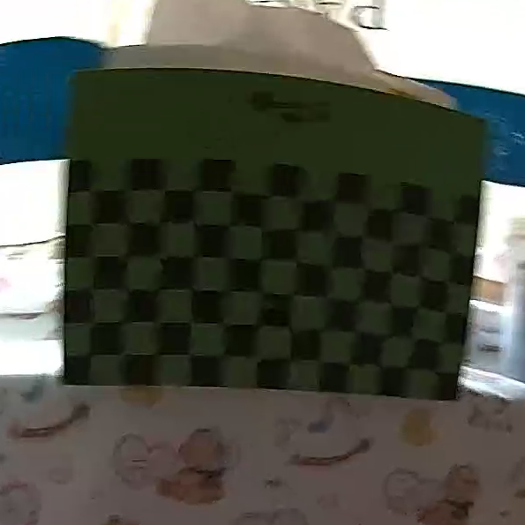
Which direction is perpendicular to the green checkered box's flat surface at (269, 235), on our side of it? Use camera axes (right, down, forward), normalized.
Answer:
[0.13, 0.02, -0.99]
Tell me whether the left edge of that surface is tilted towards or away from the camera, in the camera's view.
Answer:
Towards the camera
